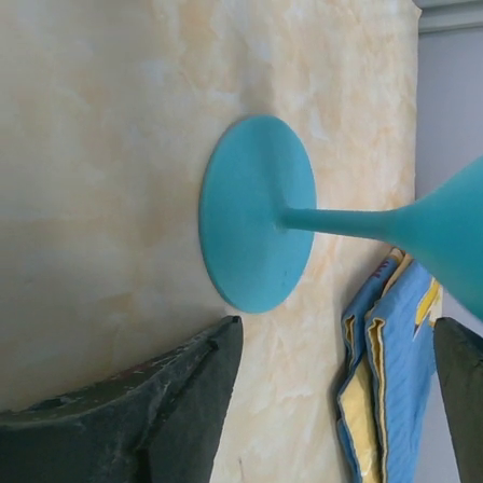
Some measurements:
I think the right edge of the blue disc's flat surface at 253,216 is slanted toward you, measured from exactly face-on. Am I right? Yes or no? No
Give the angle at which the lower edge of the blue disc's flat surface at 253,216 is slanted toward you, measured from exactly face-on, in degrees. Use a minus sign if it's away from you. -4
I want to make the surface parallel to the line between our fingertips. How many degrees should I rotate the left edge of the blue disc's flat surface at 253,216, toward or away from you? Turn it away from me by 66 degrees
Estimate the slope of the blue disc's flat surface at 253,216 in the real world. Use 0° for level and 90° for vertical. 1 degree
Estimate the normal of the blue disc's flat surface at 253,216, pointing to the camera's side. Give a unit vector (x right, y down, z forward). x=0.80, y=0.07, z=-0.60
